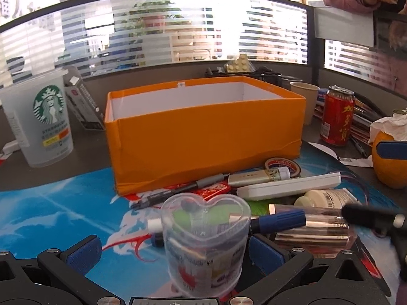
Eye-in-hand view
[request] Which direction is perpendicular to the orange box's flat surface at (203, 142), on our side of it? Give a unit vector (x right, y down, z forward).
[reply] (0.35, 0.41, -0.84)
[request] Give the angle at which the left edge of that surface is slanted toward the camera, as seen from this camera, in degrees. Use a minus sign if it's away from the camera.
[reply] 22
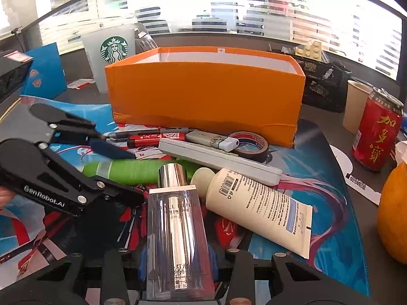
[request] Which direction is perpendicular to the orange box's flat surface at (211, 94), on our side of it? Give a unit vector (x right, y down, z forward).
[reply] (-0.27, 0.54, -0.80)
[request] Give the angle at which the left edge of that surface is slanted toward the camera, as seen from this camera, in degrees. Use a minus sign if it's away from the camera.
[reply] -14
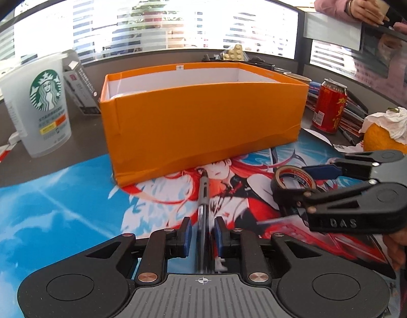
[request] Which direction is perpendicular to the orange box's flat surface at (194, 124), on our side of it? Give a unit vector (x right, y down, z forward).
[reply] (0.42, 0.53, -0.74)
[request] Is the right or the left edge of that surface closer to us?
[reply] Left.
